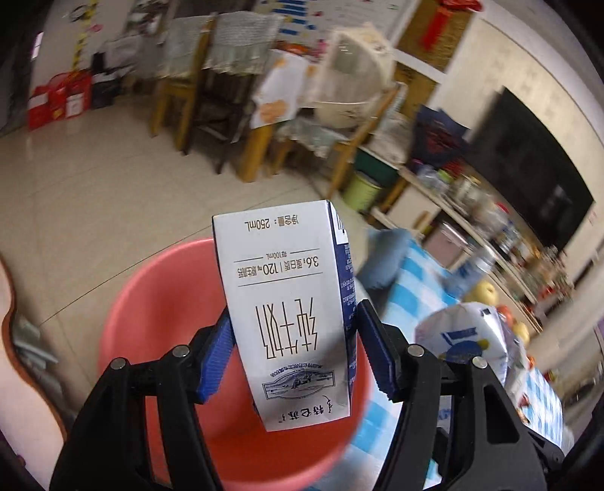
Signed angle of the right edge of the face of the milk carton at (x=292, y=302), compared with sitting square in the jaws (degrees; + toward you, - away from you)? -8
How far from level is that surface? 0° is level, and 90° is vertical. 49°
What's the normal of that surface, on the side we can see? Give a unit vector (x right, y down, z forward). (0.16, 0.02, -0.99)
